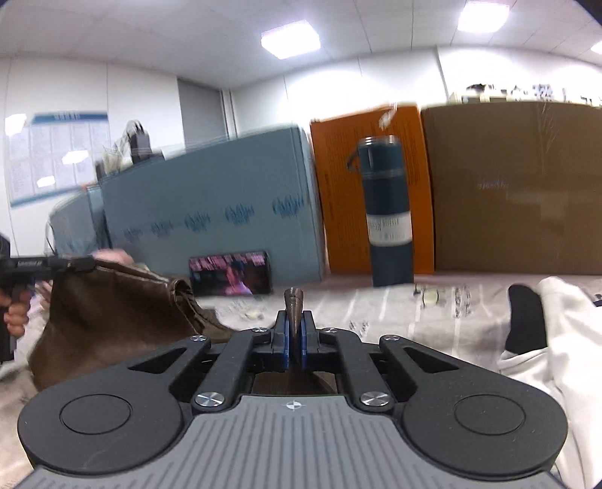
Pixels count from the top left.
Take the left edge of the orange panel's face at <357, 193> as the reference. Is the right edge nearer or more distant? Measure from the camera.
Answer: nearer
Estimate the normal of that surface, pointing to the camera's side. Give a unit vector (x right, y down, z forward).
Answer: [-0.53, 0.27, -0.80]
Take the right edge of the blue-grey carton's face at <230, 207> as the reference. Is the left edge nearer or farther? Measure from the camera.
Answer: farther
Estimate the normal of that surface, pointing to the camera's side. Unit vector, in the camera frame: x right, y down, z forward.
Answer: [-0.17, 0.24, -0.96]
